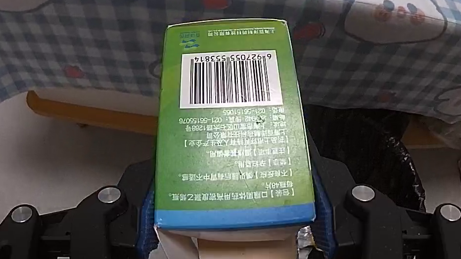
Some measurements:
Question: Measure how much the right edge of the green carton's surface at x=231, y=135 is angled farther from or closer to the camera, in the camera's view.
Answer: 0 degrees

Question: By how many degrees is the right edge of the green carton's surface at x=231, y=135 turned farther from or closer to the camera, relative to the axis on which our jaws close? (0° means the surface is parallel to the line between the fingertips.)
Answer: Closer to the camera by 1 degree

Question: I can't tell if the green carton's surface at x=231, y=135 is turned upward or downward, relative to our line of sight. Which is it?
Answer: Upward

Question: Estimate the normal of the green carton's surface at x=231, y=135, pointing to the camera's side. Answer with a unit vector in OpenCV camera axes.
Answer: (-0.01, -0.32, -0.95)

